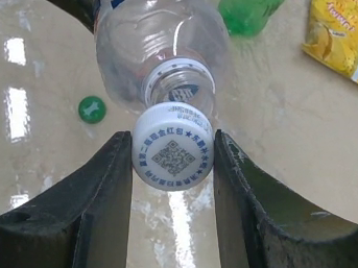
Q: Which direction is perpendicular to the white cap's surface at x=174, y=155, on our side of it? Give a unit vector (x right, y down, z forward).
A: [0.06, 0.50, -0.86]
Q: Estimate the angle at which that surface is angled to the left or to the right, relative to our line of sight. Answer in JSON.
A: {"direction": "right", "degrees": 4}
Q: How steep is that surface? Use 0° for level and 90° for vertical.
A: 40°.
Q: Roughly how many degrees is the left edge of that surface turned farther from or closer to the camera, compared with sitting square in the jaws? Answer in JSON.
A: {"direction": "closer", "degrees": 3}
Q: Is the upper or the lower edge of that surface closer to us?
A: The upper edge.
